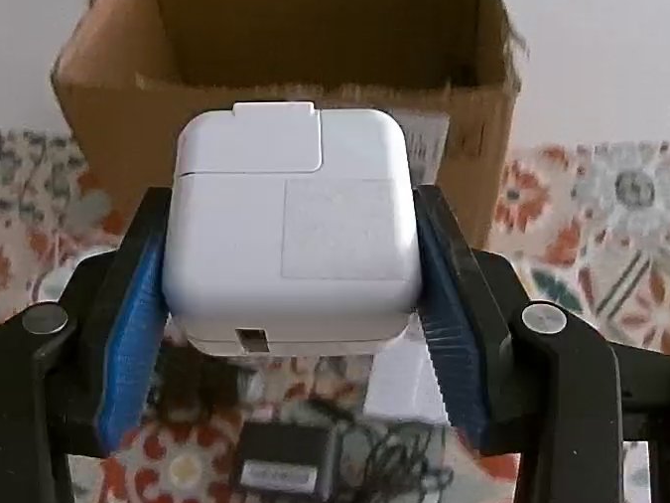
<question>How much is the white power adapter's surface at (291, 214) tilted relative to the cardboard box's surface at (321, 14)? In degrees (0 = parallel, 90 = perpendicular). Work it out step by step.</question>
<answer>Normal (right, down, forward): [0.06, -0.38, -0.92]
Other normal: [-0.13, 0.84, -0.53]
Result: 81°</answer>
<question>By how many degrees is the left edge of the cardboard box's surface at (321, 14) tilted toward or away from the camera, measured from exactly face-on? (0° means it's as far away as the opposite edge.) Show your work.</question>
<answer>Normal (right, down, forward): [-0.13, 0.84, -0.53]
Result: away from the camera by 10°</answer>
